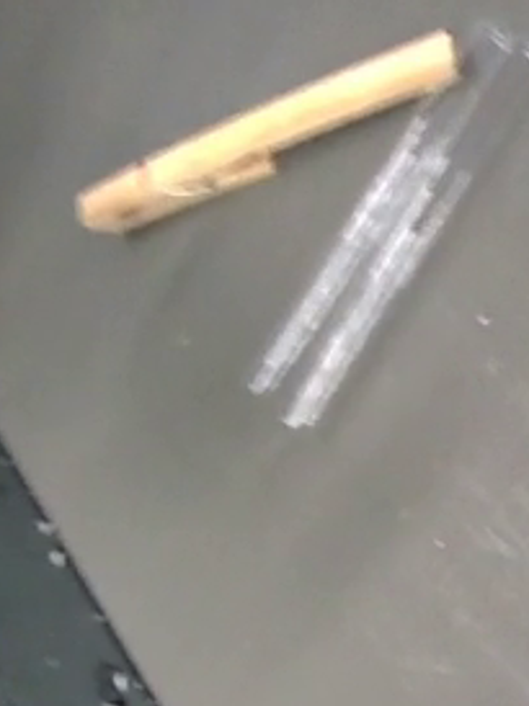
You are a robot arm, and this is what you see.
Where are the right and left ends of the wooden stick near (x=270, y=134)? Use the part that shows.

(x=455, y=45) and (x=82, y=224)

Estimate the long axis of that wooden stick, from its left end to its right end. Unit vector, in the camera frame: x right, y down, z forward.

(0.73, -0.28, -0.62)

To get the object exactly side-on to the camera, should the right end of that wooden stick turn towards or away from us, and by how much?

Turn it 35 degrees away from us.

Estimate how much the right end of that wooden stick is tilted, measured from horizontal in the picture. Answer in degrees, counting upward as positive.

26

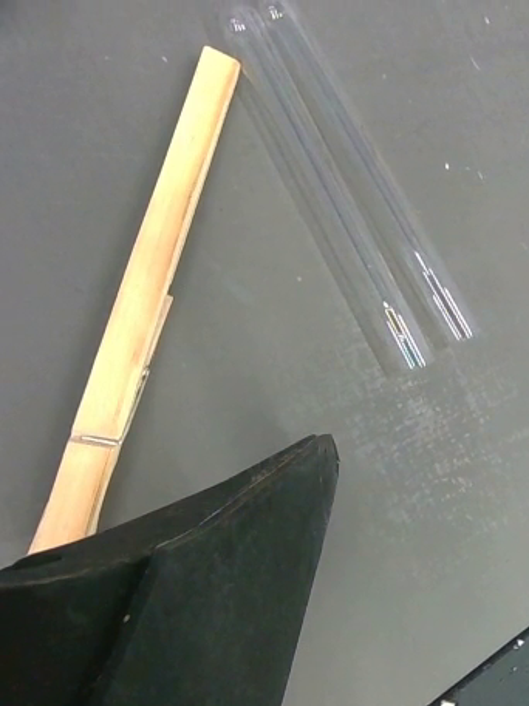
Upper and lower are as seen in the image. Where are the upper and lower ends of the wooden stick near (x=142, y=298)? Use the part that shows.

(x=222, y=54) and (x=59, y=554)

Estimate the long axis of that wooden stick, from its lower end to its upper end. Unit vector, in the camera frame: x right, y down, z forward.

(0.24, -0.95, 0.21)

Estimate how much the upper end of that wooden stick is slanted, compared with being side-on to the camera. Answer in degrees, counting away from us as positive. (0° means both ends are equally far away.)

16

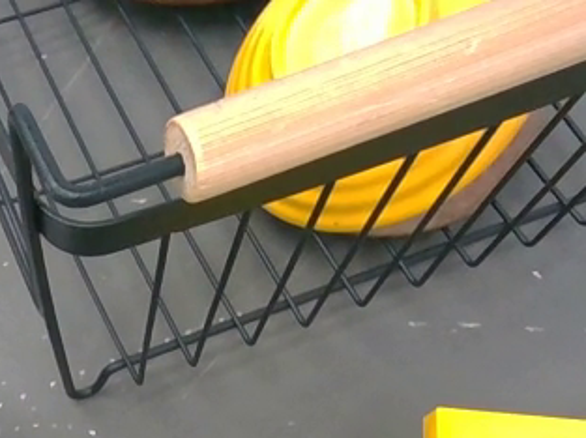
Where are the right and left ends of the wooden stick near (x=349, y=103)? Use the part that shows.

(x=585, y=21) and (x=169, y=162)

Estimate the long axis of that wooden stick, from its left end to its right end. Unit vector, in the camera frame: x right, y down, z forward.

(0.87, -0.25, 0.43)

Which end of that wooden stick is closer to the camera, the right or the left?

Left.

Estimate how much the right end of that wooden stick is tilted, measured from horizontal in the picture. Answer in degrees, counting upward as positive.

19

